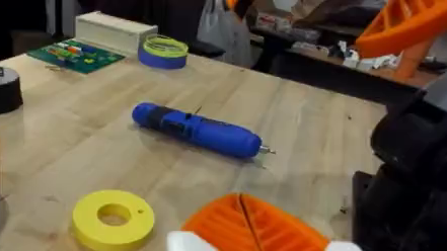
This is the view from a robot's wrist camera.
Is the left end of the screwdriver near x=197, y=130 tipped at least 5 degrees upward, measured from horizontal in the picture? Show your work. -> Ends: left x=131, y=111; right x=264, y=150
Result: Yes
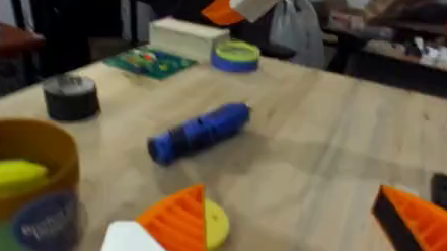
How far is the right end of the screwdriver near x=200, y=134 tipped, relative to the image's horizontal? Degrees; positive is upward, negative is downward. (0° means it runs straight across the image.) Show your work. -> Ends: right x=251, y=111; left x=150, y=156
Result: 24
